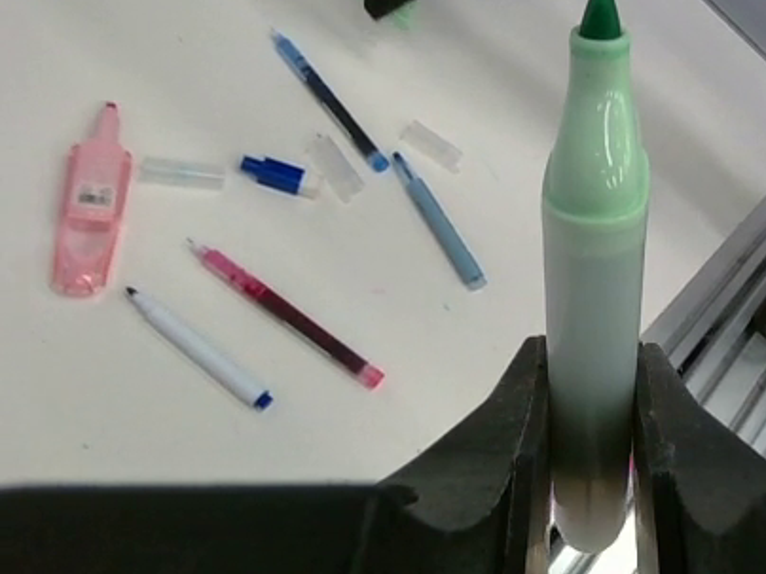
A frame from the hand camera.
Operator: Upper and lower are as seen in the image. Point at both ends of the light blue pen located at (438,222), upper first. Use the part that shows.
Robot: (394,153) and (480,287)
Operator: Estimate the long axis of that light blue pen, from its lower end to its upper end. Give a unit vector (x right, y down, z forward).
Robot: (-0.48, -0.81, 0.35)
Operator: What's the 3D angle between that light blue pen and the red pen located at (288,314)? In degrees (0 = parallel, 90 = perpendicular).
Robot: 25°
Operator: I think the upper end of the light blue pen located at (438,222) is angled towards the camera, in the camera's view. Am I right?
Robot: no
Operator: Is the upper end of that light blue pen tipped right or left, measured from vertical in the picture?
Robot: left
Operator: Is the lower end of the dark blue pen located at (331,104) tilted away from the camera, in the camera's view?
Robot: no
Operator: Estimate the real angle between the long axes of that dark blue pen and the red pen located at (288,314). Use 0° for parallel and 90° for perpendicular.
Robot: 17°
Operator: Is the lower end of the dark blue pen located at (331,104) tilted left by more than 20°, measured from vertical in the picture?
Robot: no
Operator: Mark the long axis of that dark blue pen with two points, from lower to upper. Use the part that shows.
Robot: (385,171) and (273,31)
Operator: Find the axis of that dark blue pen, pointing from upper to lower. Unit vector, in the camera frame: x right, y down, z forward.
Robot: (0.58, 0.77, -0.28)
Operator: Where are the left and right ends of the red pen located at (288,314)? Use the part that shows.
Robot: (188,241) and (380,382)
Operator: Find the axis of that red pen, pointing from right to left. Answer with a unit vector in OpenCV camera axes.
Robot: (-0.78, -0.61, 0.12)
